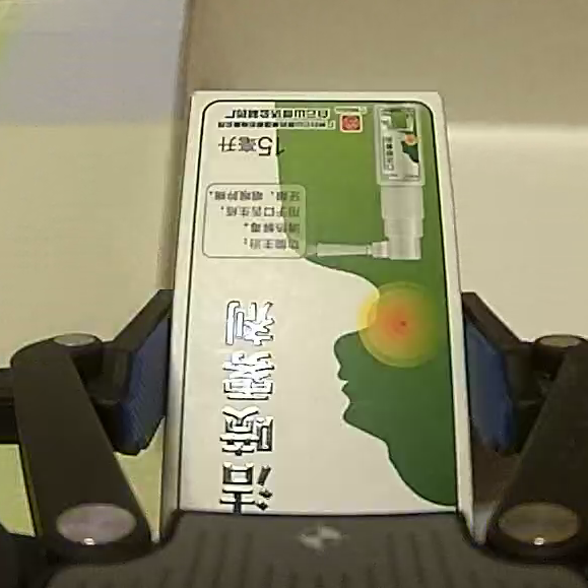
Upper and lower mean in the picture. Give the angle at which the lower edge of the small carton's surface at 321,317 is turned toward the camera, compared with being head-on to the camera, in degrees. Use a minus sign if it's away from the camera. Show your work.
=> Normal (right, down, forward): (0.01, -0.41, -0.91)
Result: 23
